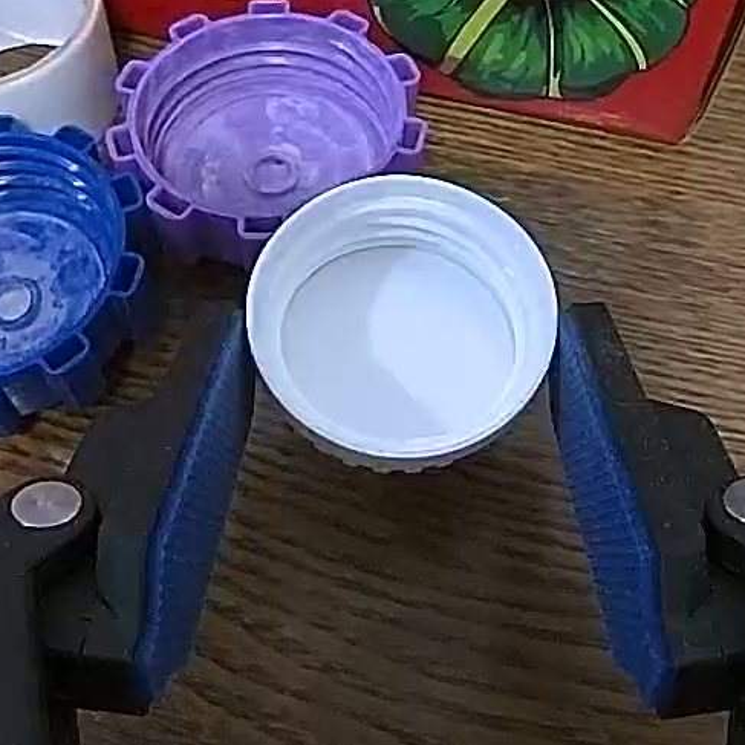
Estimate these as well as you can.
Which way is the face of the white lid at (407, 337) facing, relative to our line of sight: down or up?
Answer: up
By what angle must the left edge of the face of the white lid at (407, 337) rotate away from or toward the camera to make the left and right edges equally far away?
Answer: turn it away from the camera by 2 degrees
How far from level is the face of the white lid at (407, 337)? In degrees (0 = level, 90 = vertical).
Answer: 8 degrees
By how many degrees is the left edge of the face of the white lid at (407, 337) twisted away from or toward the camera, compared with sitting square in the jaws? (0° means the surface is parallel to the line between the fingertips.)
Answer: toward the camera by 1 degree
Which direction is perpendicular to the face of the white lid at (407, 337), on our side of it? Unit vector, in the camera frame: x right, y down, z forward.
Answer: (-0.01, -0.32, -0.95)
